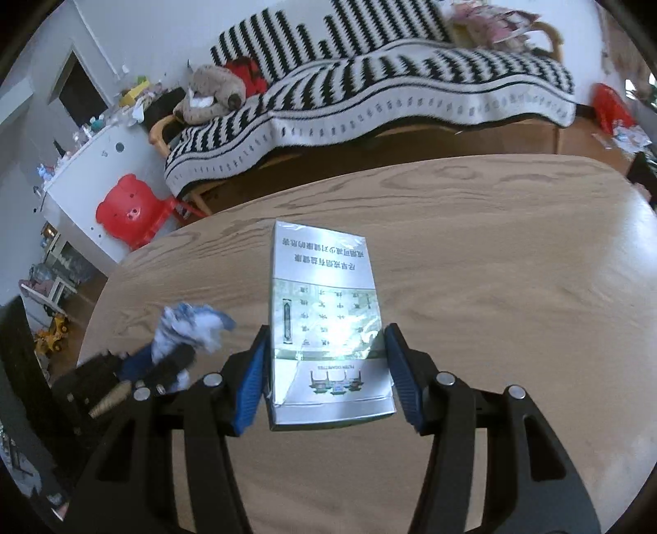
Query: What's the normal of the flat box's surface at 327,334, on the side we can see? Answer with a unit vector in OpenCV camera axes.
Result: [0.34, -0.55, -0.76]
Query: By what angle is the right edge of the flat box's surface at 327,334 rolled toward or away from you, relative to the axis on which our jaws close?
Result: away from me by 20 degrees
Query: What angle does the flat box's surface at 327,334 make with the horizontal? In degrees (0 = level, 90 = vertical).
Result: 40 degrees
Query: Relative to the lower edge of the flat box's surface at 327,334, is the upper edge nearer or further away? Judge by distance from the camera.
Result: further away
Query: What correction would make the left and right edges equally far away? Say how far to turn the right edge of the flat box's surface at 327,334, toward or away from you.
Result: turn it toward me by 21 degrees
